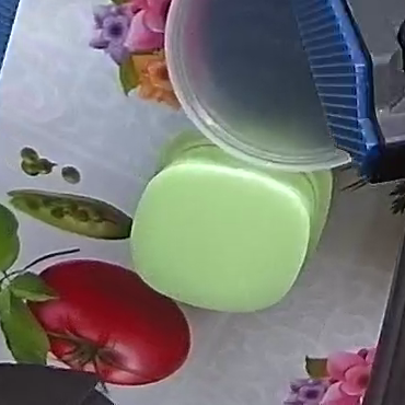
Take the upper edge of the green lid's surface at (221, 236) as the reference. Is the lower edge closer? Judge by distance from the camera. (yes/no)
No
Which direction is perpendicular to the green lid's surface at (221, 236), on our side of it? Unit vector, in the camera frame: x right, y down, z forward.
[-0.24, 0.36, -0.90]
